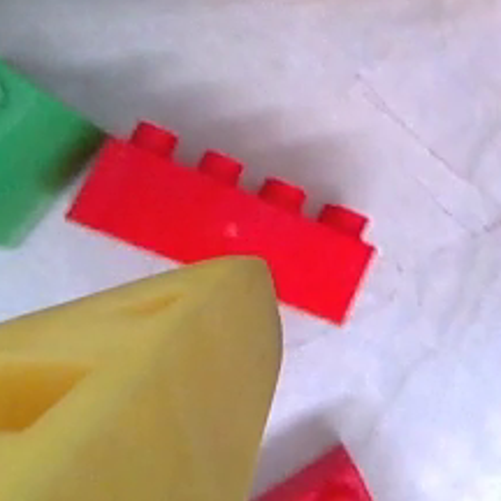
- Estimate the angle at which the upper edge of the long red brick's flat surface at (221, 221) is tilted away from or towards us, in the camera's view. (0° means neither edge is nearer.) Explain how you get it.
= Normal (right, down, forward): [0.06, 0.08, -1.00]
Result: 3° towards
